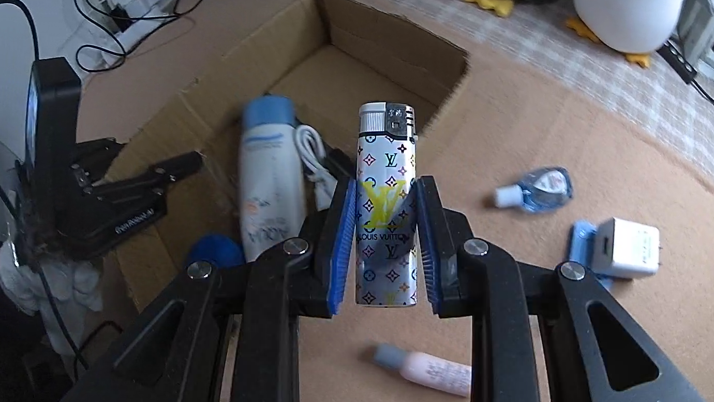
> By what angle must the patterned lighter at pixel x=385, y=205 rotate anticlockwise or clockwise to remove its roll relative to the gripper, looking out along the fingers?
Turn it anticlockwise by 2°
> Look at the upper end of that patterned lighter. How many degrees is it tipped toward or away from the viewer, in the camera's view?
0°
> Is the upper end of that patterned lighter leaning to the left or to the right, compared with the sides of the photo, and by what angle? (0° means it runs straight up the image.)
Right by 2°
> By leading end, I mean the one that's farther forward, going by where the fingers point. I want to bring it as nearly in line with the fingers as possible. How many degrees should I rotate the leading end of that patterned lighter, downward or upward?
Turn it down by 57°
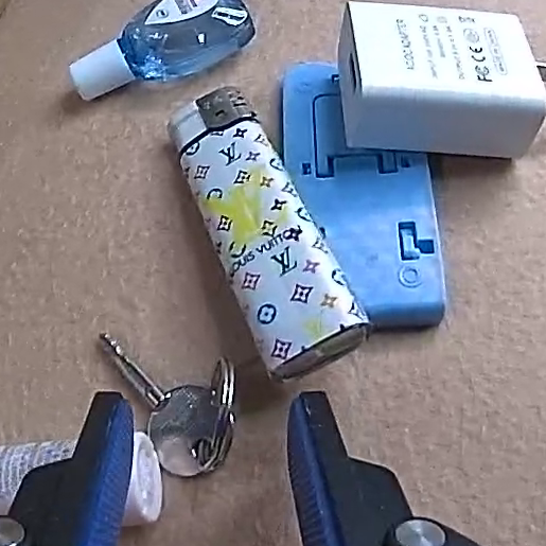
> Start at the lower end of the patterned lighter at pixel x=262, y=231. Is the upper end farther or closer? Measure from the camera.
Farther
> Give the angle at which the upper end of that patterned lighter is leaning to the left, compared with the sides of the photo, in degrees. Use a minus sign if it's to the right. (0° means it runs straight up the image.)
24
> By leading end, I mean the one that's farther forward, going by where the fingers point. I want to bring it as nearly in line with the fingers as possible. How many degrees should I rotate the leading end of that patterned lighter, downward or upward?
Turn it down by 35°
